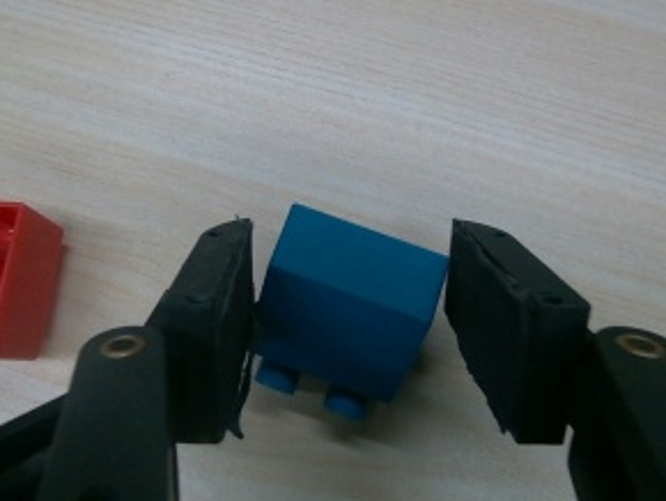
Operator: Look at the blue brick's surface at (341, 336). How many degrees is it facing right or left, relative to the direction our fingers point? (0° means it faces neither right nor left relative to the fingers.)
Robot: 11 degrees left.
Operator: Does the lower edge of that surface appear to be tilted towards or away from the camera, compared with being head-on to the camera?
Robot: Away from the camera.
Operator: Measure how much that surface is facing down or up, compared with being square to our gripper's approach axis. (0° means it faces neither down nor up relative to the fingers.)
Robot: 1 degree down.
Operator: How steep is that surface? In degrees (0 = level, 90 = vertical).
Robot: 36 degrees.
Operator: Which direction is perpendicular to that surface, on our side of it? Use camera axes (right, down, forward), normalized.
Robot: x=-0.14, y=0.36, z=-0.92
